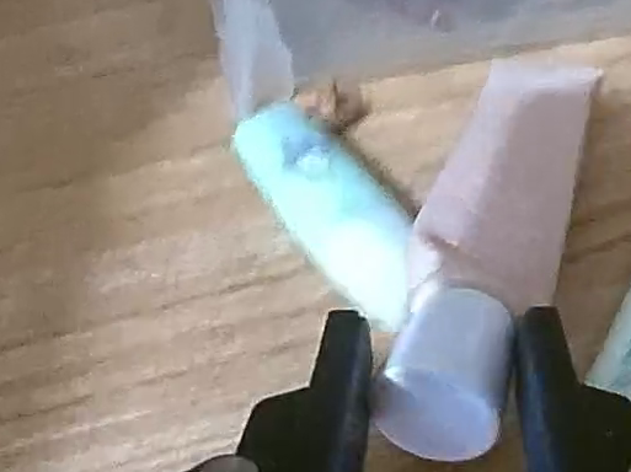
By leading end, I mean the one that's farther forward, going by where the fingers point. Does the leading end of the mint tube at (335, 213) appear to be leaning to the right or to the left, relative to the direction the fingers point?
left
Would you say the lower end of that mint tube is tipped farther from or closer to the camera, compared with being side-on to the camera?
closer
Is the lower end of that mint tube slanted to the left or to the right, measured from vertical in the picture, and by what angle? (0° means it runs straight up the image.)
34° right
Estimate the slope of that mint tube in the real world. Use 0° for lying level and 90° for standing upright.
1°
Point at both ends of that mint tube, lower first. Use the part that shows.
(410, 319) and (263, 104)
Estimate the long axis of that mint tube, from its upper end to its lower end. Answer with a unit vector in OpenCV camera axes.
(0.47, 0.73, -0.50)
